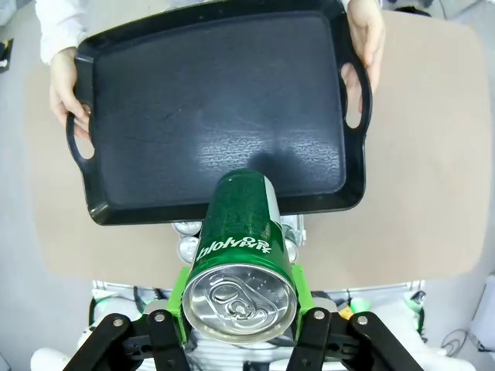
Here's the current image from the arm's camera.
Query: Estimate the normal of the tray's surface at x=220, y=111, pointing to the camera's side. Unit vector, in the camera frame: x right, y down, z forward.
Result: [-0.10, 0.16, -0.98]
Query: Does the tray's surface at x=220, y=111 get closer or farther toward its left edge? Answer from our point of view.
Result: Farther
